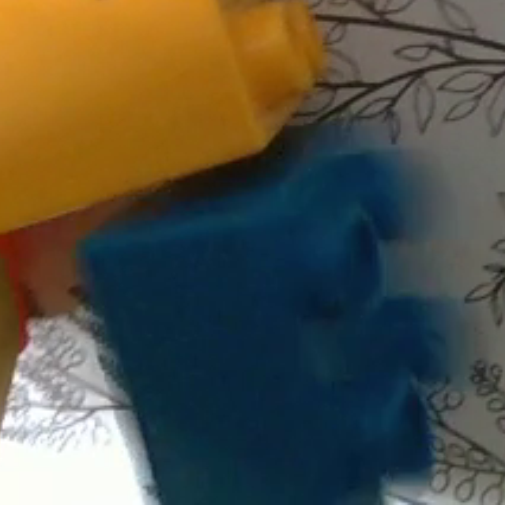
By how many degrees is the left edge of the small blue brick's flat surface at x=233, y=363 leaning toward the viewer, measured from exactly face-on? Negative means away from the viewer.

-10

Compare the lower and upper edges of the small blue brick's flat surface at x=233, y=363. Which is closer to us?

Upper.

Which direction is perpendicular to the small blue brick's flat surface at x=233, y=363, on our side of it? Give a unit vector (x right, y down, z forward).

(-0.14, 0.39, -0.91)

